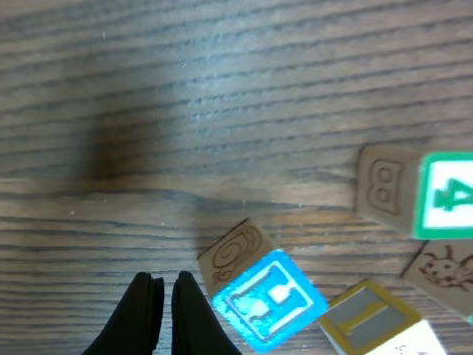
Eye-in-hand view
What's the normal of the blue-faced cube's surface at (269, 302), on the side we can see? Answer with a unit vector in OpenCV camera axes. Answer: (0.23, 0.13, -0.96)
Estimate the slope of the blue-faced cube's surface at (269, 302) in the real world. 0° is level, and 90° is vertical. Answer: 3 degrees
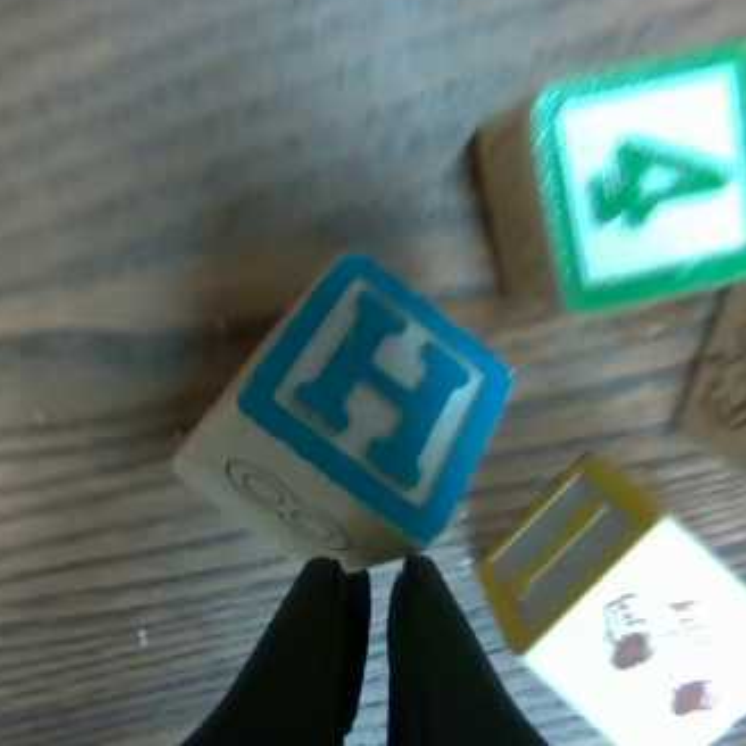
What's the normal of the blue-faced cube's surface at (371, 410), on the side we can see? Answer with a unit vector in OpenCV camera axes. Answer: (0.40, -0.31, -0.86)
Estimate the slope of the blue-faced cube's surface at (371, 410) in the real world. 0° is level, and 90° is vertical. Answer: 36 degrees
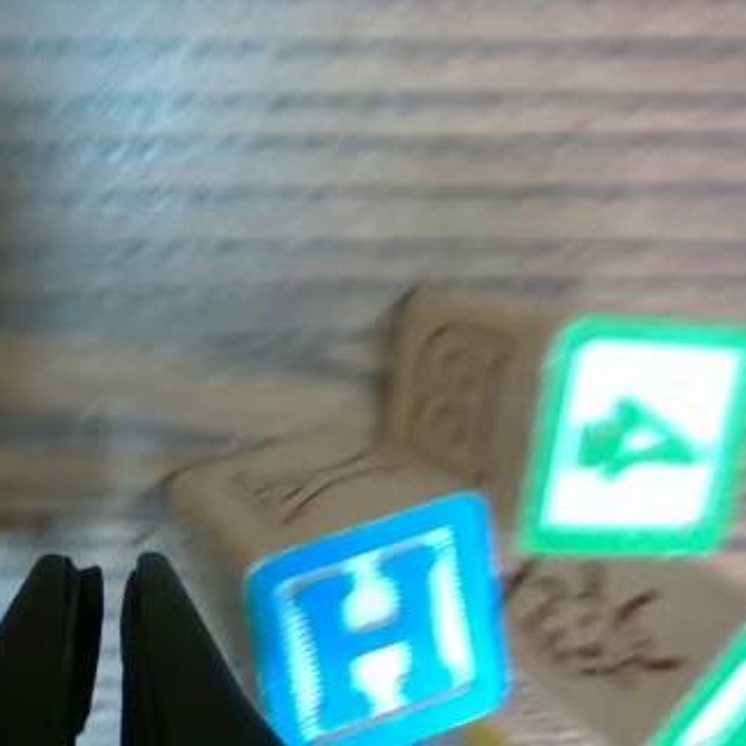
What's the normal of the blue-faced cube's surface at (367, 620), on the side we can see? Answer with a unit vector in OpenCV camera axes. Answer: (0.51, 0.20, -0.84)
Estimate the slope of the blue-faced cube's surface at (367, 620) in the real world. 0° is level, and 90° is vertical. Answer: 1 degree
